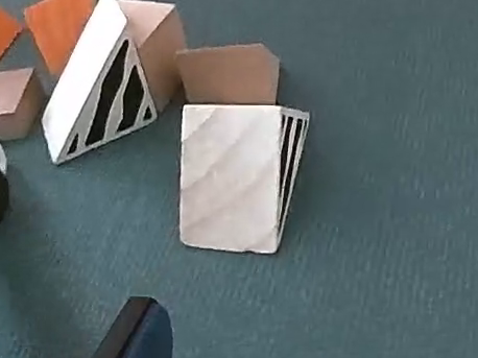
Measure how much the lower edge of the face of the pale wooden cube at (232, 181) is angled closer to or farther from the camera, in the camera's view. Farther by 1°
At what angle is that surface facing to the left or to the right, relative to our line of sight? Left by 19°
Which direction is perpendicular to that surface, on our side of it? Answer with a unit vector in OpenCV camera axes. [-0.32, 0.02, -0.95]
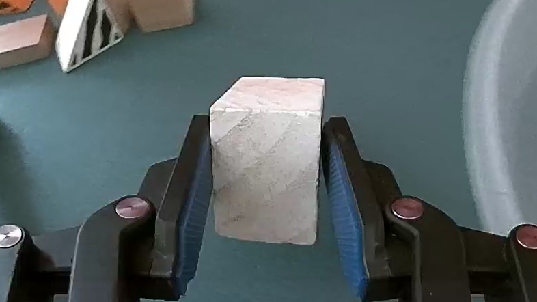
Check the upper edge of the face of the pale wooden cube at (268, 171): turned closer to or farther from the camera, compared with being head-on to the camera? Closer
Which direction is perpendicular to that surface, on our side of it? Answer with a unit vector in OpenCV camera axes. [-0.17, 0.36, -0.92]
